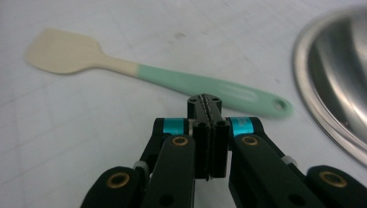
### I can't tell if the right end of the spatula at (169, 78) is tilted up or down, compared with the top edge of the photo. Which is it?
down

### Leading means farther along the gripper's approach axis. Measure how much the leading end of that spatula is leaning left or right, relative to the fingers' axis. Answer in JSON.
{"direction": "left", "degrees": 72}

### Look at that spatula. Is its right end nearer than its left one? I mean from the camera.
yes

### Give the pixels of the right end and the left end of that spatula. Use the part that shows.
(292, 110) and (28, 41)

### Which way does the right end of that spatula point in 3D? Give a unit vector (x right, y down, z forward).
[0.94, 0.27, -0.22]

